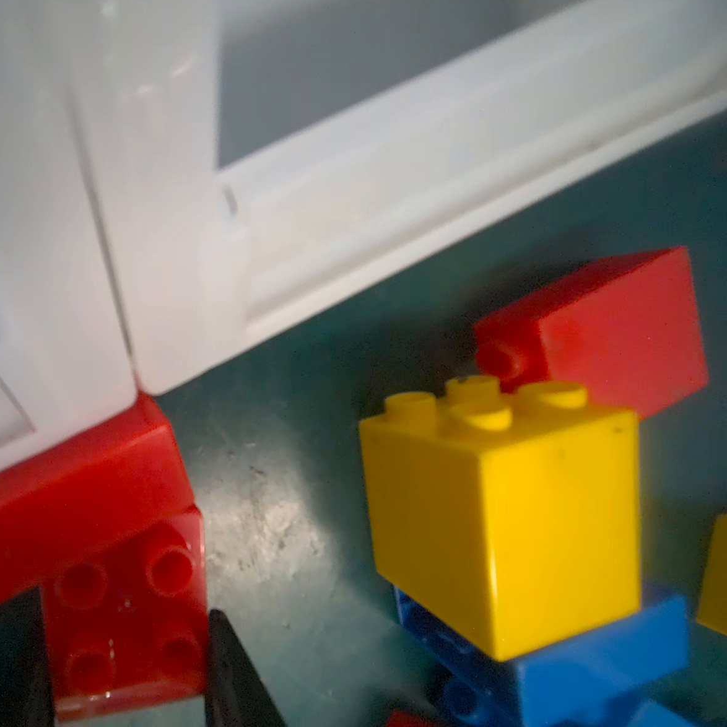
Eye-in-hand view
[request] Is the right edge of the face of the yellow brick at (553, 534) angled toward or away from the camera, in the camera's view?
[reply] Away from the camera.
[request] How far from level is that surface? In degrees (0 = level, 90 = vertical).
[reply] 4°.
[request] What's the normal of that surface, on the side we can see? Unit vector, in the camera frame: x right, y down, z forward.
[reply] x=0.59, y=0.05, z=-0.80
